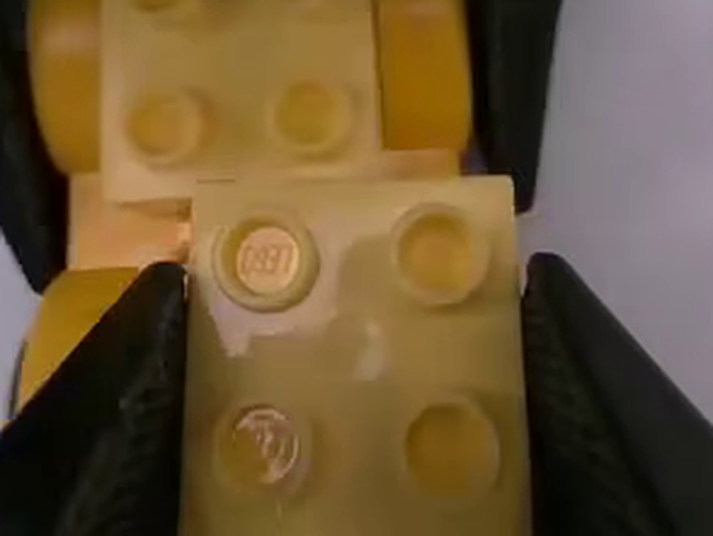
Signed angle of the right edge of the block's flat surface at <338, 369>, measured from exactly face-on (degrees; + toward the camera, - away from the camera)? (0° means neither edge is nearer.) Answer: 3
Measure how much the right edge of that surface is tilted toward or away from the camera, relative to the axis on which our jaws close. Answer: toward by 1 deg
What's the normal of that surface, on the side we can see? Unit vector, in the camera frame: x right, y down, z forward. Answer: x=-0.03, y=-0.10, z=-0.99
